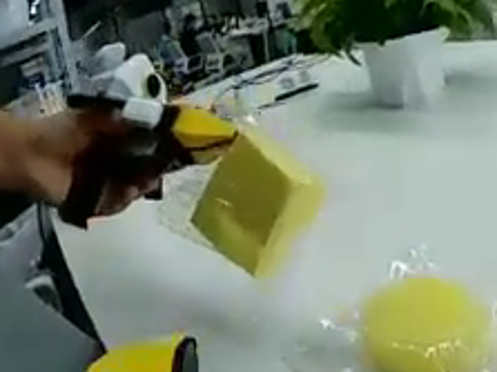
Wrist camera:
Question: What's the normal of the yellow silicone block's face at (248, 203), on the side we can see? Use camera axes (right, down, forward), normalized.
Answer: x=-0.59, y=-0.21, z=-0.78

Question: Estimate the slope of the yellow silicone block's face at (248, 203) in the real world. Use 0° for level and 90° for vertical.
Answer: 50°

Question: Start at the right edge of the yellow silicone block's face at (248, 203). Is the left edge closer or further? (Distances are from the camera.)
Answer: further

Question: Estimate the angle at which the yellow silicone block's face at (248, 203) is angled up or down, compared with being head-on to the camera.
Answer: 13° up

